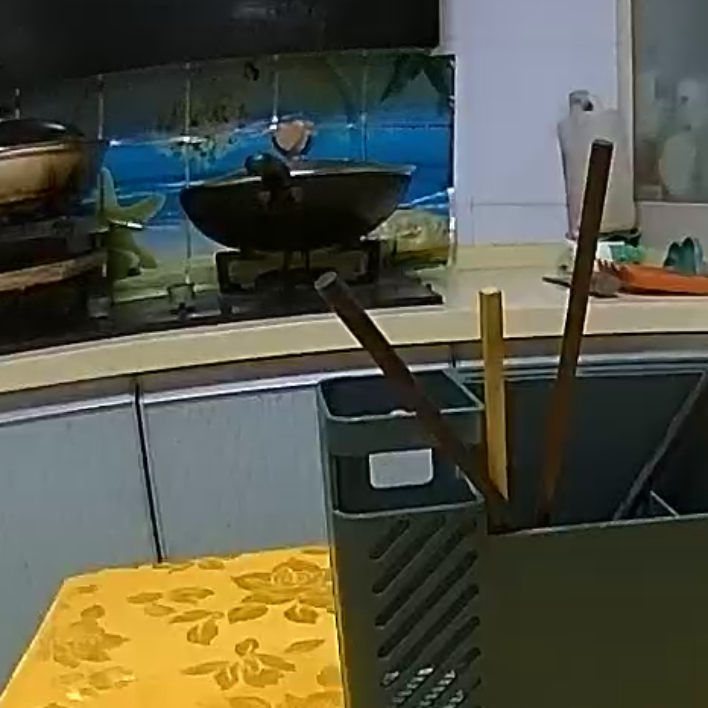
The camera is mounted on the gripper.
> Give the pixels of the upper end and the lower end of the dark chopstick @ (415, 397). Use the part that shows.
(321, 276) and (507, 519)
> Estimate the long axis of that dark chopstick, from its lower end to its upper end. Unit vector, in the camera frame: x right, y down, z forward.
(-0.54, -0.68, -0.50)
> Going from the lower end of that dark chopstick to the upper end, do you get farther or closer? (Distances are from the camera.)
Closer
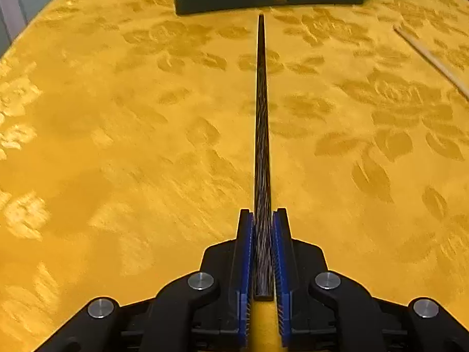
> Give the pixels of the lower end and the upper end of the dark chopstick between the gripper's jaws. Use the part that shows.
(262, 301) and (261, 14)
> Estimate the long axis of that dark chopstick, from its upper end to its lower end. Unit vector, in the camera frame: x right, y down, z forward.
(-0.05, 0.78, -0.63)
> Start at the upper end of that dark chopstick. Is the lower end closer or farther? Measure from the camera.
Closer
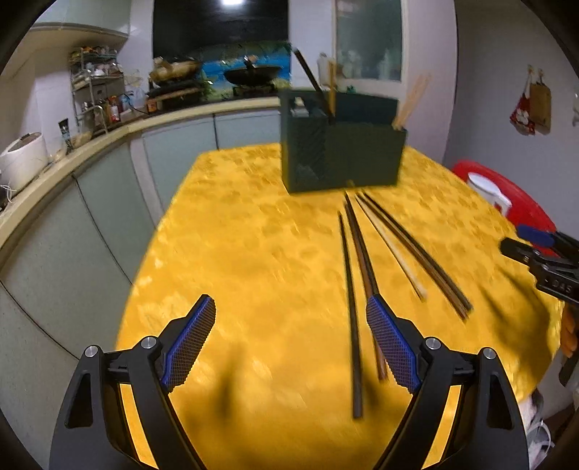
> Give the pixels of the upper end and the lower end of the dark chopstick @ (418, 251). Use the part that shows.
(359, 192) and (469, 315)
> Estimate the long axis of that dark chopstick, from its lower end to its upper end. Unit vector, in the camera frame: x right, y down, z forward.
(-0.26, -0.59, 0.76)
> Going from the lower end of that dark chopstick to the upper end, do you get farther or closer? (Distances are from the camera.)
Farther
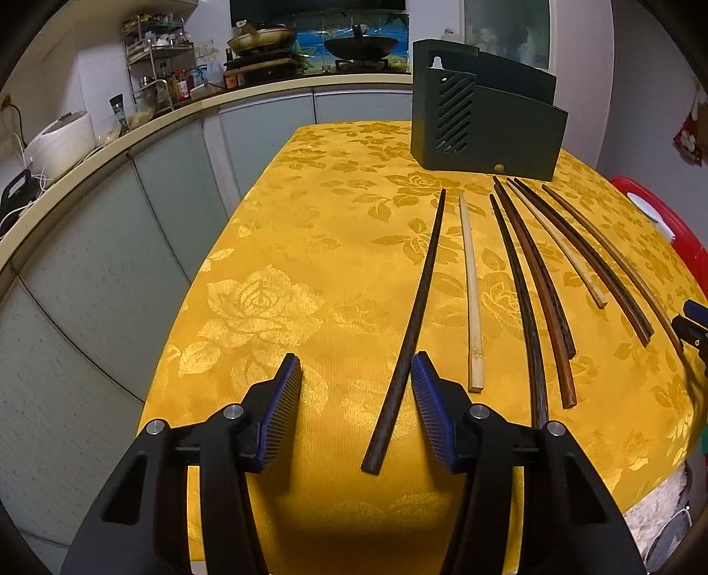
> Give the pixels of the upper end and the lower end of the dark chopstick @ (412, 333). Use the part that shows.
(443, 188) and (368, 473)
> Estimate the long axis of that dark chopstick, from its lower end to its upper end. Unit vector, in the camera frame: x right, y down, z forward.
(0.34, -0.68, 0.65)
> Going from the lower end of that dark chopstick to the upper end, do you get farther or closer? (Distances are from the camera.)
Farther
